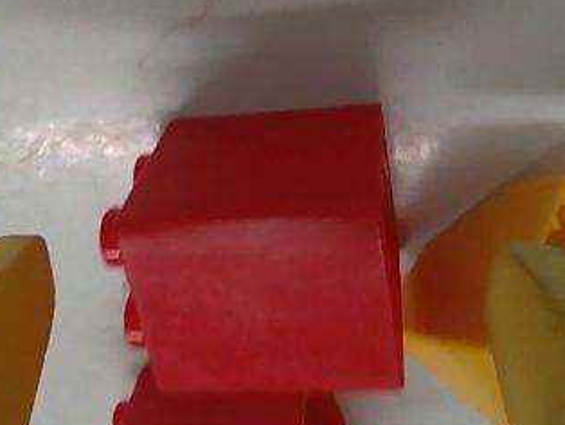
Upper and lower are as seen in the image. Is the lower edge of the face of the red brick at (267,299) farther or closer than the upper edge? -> farther
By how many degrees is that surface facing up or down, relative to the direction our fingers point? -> up by 7°
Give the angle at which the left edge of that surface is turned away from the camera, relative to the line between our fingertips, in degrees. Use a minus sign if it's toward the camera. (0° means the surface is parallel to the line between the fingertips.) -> 8
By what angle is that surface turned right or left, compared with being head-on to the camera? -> left by 11°
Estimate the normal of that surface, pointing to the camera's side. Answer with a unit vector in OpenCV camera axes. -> (-0.13, 0.57, -0.81)
